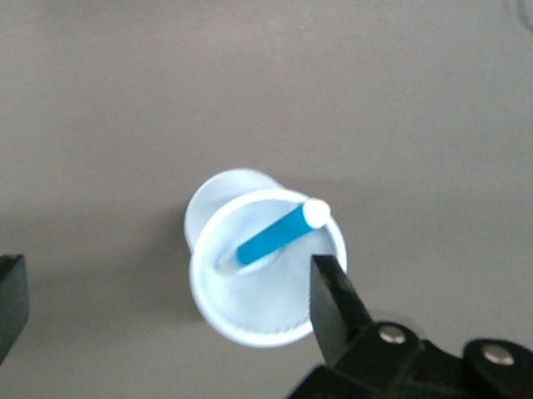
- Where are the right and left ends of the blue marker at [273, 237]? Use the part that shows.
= [311, 215] and [236, 260]
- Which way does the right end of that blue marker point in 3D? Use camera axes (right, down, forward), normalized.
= x=0.45, y=-0.34, z=-0.83
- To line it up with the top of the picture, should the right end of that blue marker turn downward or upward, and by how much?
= Turn it 31 deg downward.
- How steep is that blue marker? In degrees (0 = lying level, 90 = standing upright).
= 55 deg.
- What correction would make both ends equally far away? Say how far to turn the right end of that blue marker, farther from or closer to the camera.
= Turn it 58 deg farther from the camera.
